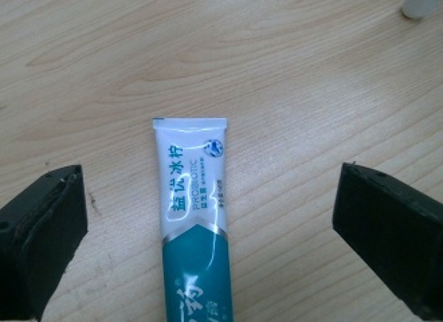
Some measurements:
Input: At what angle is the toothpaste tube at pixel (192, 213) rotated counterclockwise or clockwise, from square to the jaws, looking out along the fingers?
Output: 5° counterclockwise
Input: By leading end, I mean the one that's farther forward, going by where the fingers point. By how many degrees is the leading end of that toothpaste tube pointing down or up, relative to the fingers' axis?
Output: 49° up
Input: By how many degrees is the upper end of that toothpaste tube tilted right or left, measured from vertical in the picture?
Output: 5° left
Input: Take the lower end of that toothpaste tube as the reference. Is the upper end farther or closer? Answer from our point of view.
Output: Farther
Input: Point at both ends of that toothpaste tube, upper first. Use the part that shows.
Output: (184, 116) and (201, 321)
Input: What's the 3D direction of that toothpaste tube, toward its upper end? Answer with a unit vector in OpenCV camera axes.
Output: x=-0.12, y=-0.92, z=0.38
